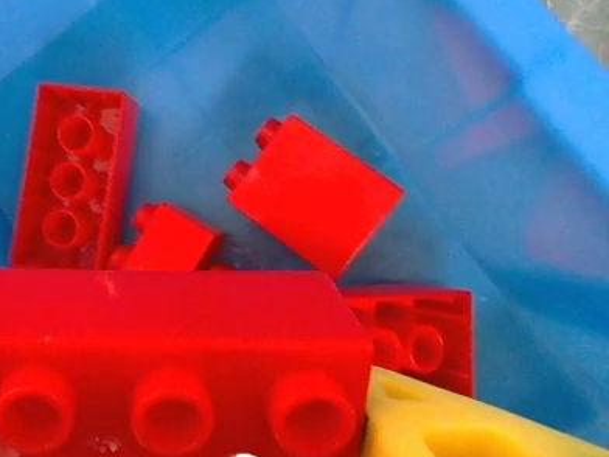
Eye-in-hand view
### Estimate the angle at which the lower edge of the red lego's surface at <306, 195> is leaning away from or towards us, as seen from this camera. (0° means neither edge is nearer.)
Away by 1°.

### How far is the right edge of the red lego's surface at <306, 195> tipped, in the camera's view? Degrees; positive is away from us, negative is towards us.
-3

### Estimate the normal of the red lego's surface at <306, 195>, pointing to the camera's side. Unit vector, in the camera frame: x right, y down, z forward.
(-0.06, 0.06, -1.00)

